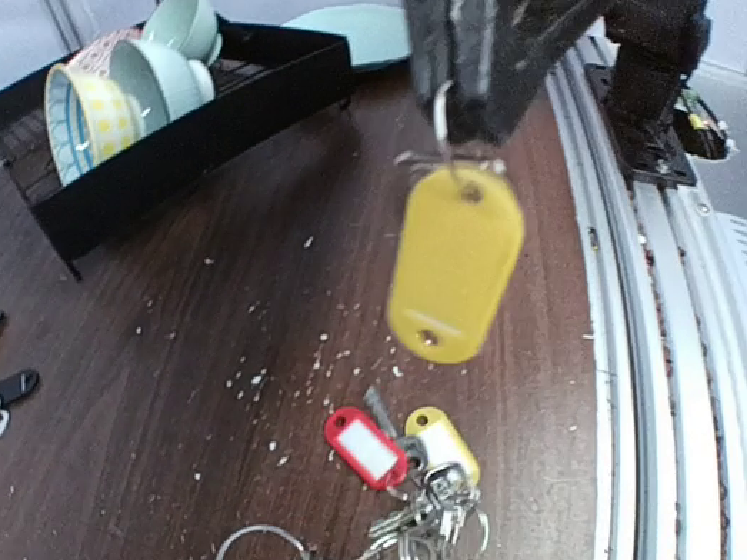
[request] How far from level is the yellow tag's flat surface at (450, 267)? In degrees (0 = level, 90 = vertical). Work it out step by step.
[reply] Normal (right, down, forward): x=-0.47, y=0.54, z=-0.69
Up: x=-0.05, y=-0.64, z=-0.76
Result: 78°
